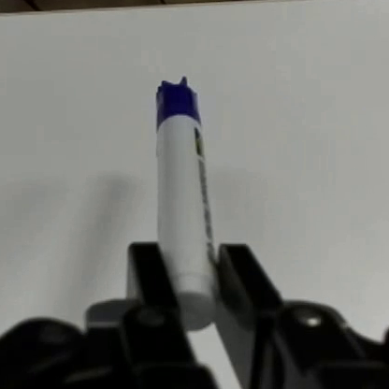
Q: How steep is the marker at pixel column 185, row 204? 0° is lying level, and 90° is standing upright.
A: 21°
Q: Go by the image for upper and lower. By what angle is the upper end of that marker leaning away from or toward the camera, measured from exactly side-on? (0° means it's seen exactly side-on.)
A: Away from the camera by 55°
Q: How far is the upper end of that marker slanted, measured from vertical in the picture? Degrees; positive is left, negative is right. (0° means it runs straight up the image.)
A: 5
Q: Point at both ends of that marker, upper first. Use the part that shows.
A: column 174, row 79 and column 196, row 329
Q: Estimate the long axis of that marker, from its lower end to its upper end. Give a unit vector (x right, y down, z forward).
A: x=-0.06, y=-0.59, z=0.80
